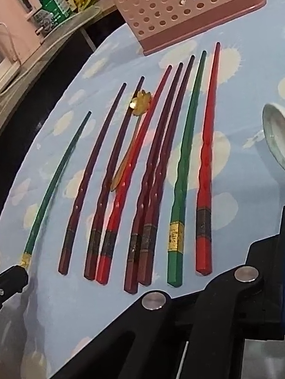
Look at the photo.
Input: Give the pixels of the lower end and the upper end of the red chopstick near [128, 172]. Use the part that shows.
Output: [101, 283] and [170, 65]
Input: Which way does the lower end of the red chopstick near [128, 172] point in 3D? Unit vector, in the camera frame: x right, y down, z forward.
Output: x=-0.25, y=0.84, z=-0.49
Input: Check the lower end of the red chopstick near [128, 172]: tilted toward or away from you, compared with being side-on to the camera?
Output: Toward.
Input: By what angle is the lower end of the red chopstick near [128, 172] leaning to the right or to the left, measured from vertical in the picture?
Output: Left by 18°.
